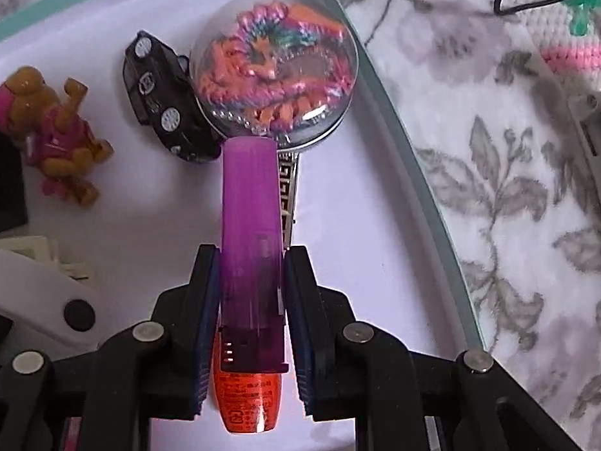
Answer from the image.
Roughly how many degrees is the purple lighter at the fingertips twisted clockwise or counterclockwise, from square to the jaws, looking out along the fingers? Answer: 1° clockwise
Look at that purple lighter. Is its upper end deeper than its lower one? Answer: Yes
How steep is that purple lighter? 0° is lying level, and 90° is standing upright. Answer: 5°
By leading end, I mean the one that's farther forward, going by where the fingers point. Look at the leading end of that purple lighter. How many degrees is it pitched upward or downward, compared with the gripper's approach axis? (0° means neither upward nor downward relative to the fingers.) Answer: 51° upward
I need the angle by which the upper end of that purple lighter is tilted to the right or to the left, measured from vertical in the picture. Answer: 1° to the right
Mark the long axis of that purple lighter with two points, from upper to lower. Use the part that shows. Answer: (252, 136) and (249, 373)
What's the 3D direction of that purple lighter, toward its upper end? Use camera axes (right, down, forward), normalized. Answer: [-0.03, -0.97, 0.24]
